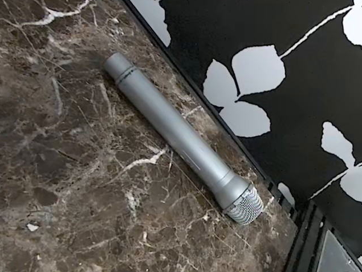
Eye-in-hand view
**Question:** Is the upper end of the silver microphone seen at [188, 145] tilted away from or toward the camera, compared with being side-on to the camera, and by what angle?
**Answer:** 5 degrees away

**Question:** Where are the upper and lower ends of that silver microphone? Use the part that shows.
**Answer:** [108, 57] and [255, 218]

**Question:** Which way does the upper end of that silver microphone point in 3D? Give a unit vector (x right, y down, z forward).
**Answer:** (-0.66, -0.74, 0.11)

